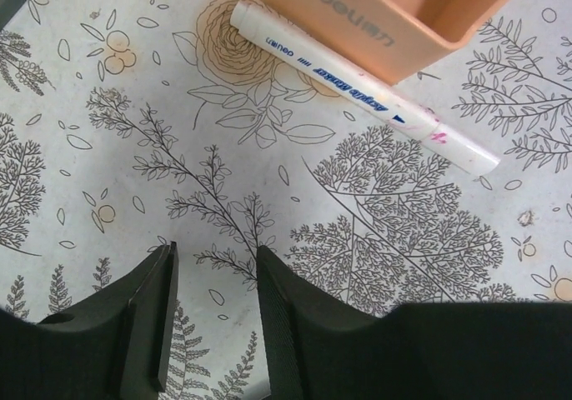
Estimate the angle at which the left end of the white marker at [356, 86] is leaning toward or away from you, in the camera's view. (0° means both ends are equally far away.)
11 deg toward.
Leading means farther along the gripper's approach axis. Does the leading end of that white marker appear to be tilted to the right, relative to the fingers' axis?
No.
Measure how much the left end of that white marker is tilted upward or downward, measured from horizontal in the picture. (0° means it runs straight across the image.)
32 deg up.
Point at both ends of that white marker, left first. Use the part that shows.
[233, 10] and [492, 170]
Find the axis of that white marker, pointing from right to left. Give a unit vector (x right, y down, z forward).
[-0.84, -0.52, -0.17]
